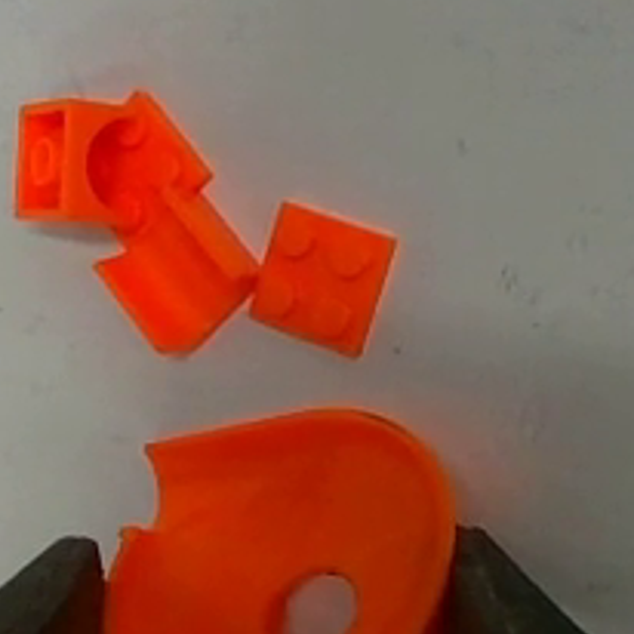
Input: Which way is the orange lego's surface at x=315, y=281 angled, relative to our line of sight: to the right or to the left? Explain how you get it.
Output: Normal (right, down, forward): (-0.32, 0.04, -0.95)
Result: to the left
